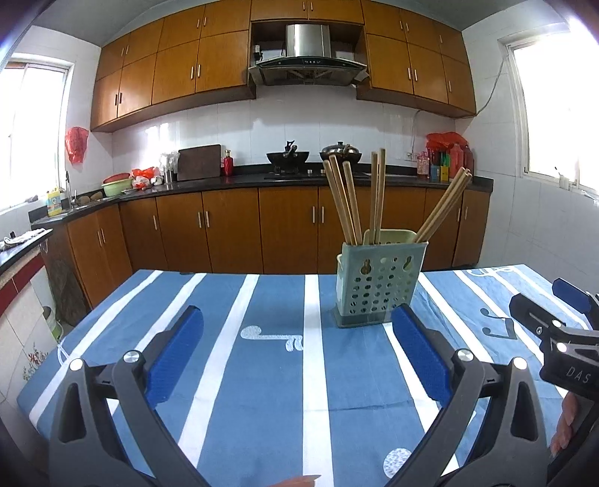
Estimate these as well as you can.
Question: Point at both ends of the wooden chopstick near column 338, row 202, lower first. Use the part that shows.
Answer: column 349, row 244 and column 325, row 160

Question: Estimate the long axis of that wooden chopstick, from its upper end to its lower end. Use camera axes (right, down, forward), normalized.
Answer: x=0.33, y=0.67, z=0.66

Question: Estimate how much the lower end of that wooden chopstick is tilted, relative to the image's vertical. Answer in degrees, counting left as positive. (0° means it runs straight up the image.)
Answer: -16

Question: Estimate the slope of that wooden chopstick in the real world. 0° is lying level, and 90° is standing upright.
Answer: 59°

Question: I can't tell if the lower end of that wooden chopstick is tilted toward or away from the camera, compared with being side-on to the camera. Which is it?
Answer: Away

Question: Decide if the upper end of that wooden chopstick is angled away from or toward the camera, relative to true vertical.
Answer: Toward

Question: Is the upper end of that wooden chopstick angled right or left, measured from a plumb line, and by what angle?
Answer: Left by 16°

